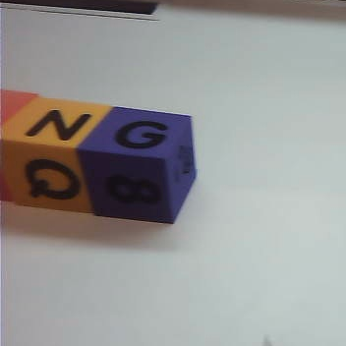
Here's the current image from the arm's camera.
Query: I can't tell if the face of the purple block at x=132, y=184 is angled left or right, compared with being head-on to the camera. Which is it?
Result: Left
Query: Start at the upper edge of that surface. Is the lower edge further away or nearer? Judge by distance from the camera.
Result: Further away
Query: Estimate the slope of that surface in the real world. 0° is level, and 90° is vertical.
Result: 89 deg
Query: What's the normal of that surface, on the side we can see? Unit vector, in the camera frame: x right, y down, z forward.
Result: x=-0.31, y=0.58, z=-0.75
